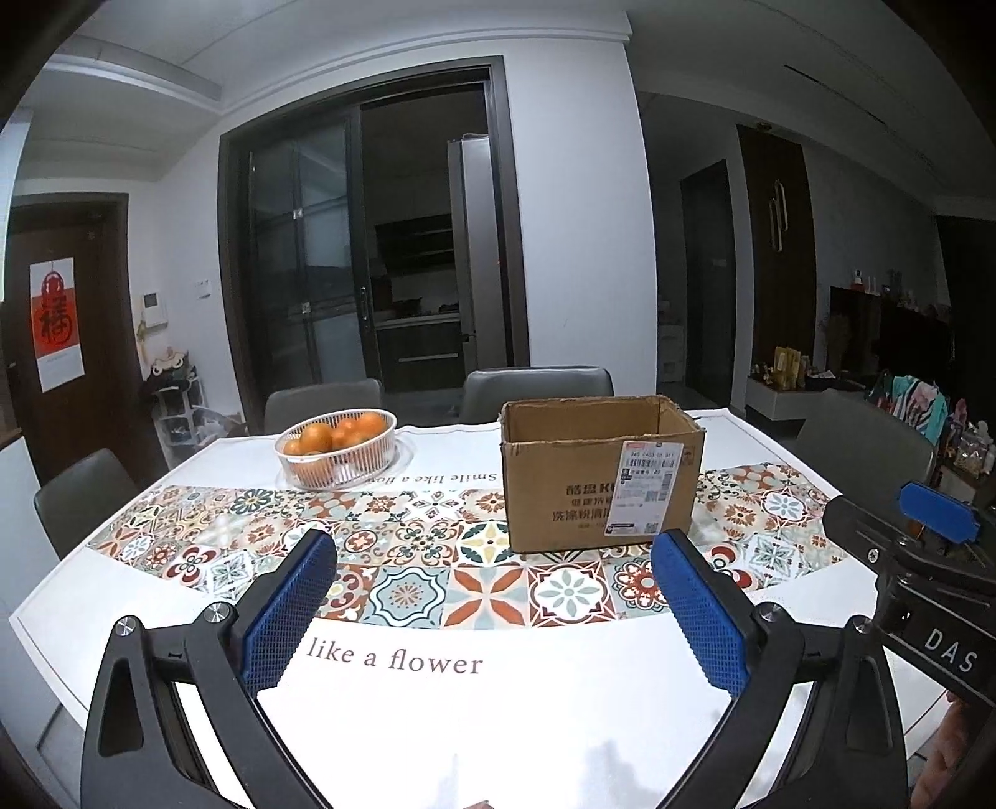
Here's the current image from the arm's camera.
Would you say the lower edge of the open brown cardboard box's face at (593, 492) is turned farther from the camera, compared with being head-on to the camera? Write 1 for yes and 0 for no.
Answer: 1
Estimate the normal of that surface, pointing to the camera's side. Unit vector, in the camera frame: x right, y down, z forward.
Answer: x=-0.04, y=0.32, z=-0.95
